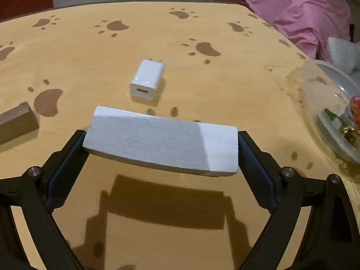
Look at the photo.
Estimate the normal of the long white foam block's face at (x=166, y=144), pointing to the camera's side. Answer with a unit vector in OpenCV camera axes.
(0.12, -0.39, -0.91)
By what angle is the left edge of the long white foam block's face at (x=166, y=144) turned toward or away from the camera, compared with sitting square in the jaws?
1° toward the camera
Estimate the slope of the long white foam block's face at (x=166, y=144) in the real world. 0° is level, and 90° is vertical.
9°
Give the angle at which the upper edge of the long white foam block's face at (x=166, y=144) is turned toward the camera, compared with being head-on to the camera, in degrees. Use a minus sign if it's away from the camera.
-20
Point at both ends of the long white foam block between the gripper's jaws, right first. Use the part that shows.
(x=240, y=153) and (x=86, y=126)
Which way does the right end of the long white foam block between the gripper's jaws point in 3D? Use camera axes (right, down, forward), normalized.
(0.98, 0.16, 0.06)
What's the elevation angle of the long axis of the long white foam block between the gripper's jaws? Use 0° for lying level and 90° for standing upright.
2°
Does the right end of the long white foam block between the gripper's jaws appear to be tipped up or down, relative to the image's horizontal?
Down
